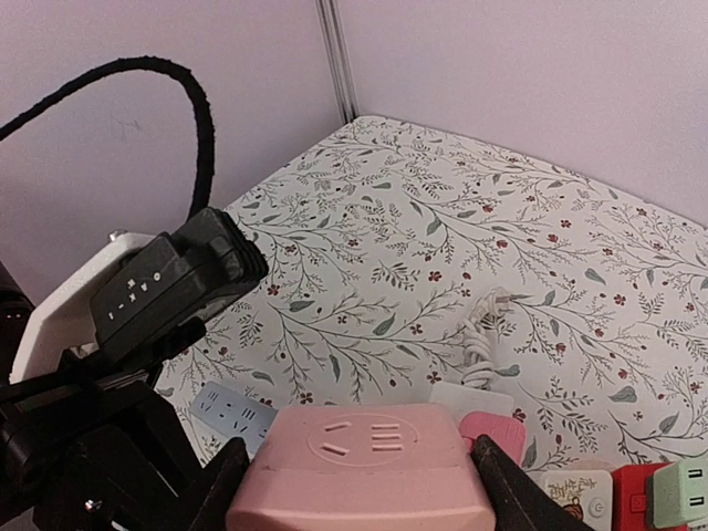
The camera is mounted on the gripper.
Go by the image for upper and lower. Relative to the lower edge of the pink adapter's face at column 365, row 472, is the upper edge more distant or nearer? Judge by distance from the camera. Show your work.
Normal (right, down, forward): (-0.03, -1.00, -0.05)
Result: more distant

